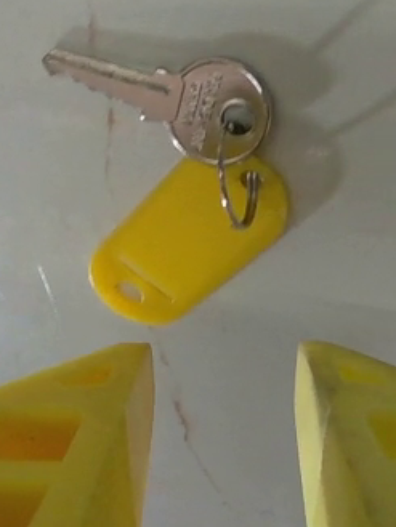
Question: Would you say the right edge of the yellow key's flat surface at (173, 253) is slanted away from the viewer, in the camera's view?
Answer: No

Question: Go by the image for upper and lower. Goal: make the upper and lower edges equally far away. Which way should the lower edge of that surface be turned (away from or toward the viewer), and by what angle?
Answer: Turn it toward the viewer by 39°

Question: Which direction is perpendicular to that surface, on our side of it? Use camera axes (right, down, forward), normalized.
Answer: (-0.29, 0.61, -0.74)

